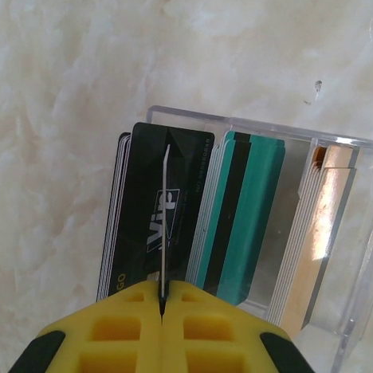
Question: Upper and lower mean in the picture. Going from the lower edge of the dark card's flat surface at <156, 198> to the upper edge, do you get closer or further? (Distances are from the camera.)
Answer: closer

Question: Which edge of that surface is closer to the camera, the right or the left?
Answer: the left edge

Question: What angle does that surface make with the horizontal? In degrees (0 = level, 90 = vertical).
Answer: 69 degrees

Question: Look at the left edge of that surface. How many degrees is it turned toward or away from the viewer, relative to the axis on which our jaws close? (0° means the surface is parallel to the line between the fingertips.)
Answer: toward the viewer by 45 degrees

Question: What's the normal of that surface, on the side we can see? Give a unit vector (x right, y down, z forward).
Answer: (0.76, 0.27, -0.60)

